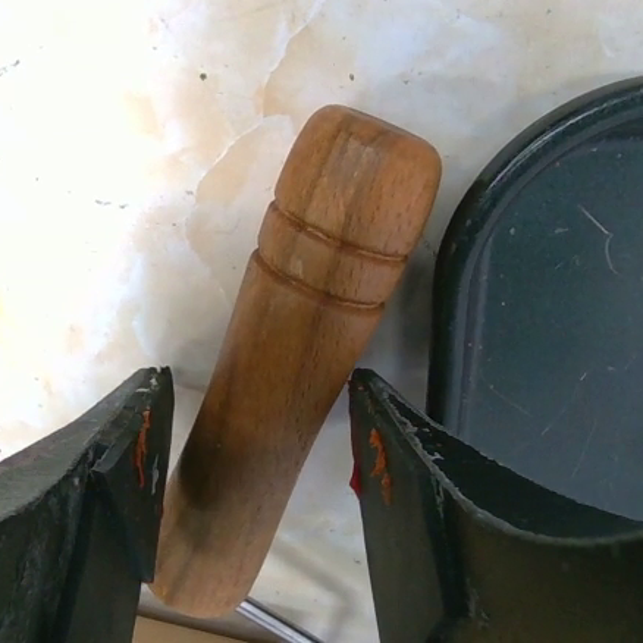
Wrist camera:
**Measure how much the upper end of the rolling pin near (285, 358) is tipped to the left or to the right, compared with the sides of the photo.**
To the right by 23°

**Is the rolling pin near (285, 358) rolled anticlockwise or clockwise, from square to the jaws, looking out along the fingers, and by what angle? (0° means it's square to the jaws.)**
Clockwise by 21°

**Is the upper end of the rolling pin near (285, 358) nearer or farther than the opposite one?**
Nearer

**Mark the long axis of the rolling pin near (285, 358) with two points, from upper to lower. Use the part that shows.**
(383, 121) and (179, 610)

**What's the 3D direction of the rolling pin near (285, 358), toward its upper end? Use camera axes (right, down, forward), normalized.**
(0.37, -0.85, -0.39)

